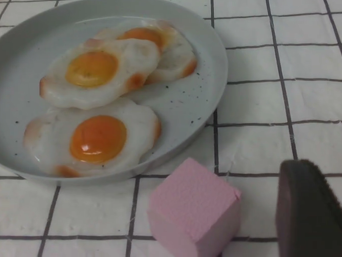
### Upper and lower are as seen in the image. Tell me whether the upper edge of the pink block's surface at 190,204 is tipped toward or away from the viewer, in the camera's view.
away

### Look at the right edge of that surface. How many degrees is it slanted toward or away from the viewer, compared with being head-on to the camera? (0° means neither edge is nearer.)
3 degrees toward

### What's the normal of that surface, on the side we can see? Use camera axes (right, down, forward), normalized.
[-0.08, -0.66, -0.75]

